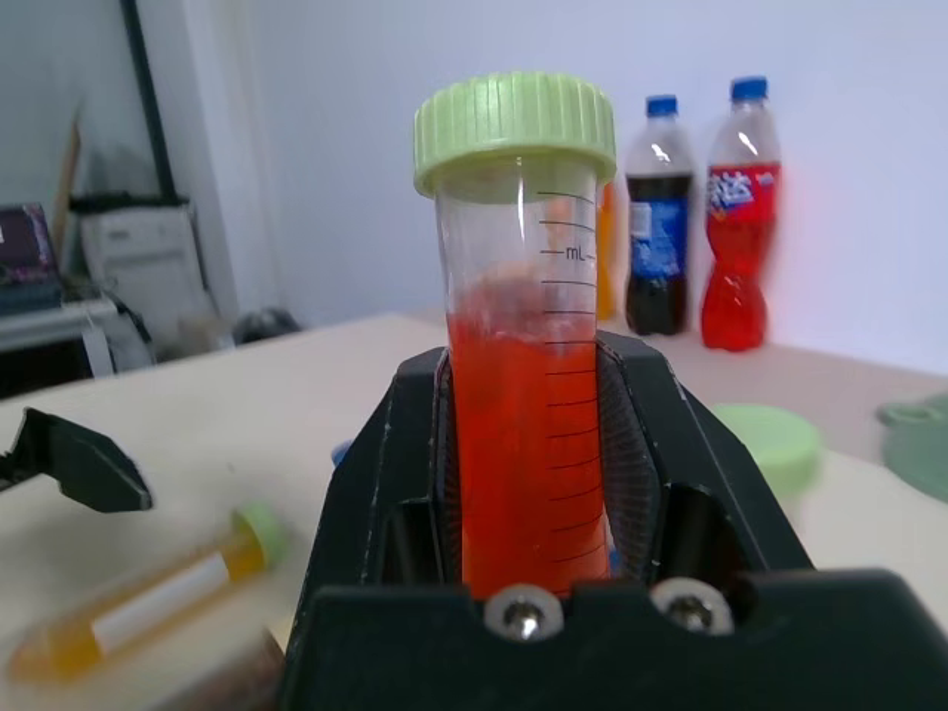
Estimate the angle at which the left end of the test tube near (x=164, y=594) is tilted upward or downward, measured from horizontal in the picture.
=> 30° down
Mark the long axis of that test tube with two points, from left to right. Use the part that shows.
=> (x=11, y=682) and (x=281, y=527)
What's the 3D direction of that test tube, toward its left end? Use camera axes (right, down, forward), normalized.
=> (-0.68, 0.32, -0.66)
